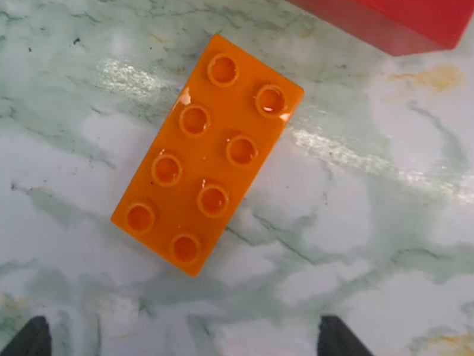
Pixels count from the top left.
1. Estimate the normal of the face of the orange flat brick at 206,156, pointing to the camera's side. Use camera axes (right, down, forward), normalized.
(0.07, 0.20, -0.98)
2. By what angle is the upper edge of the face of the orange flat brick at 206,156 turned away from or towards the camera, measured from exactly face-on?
towards the camera by 9°
